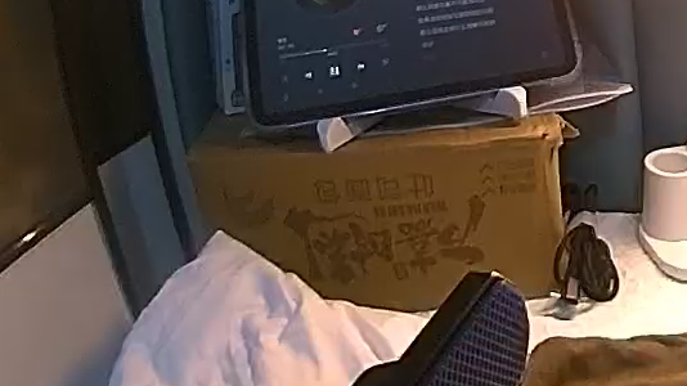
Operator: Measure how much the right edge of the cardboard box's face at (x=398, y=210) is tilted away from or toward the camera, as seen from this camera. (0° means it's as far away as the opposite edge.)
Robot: 2° toward the camera
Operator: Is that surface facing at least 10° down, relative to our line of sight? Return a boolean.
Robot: true
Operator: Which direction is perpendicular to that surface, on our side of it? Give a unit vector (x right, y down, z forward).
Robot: [-0.10, 0.42, -0.90]
